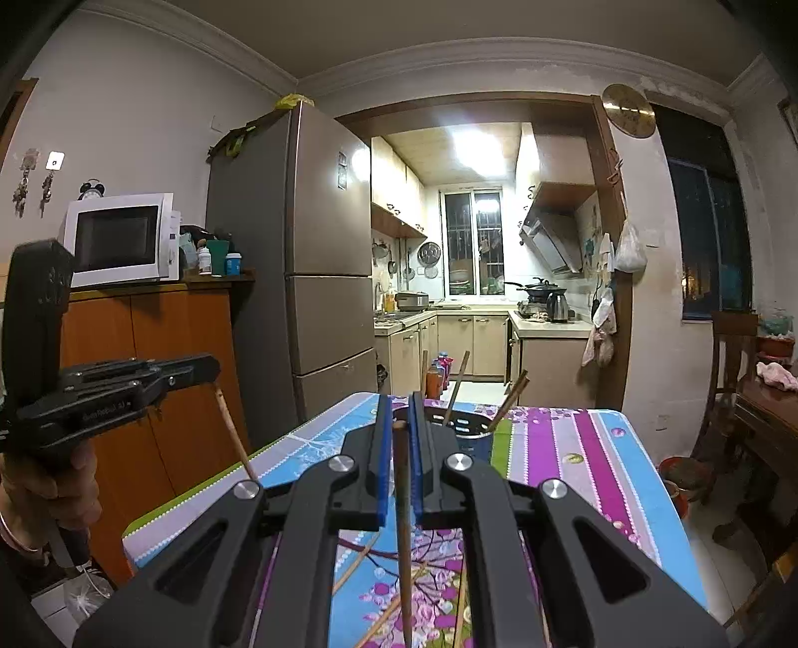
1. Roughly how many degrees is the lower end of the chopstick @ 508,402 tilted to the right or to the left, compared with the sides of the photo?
34° left
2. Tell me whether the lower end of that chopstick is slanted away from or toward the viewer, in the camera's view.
Away
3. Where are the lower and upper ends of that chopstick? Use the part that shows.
487,432 and 528,371
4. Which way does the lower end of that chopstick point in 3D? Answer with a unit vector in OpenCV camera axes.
x=-0.48, y=0.86, z=0.17
